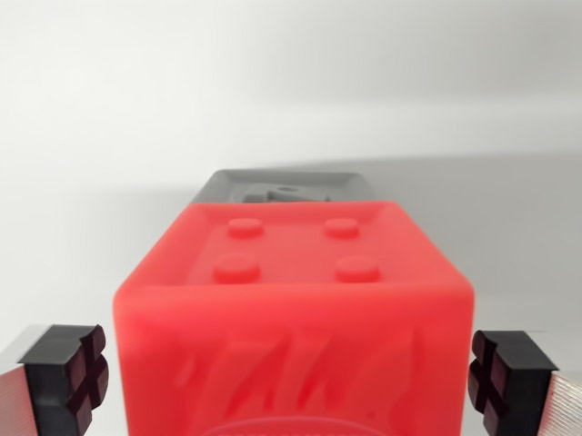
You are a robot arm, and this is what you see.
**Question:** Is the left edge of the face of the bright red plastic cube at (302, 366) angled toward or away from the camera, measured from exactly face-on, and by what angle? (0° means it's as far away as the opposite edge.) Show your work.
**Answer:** Normal (right, down, forward): (0.00, 0.27, -0.96)
Result: toward by 2 degrees

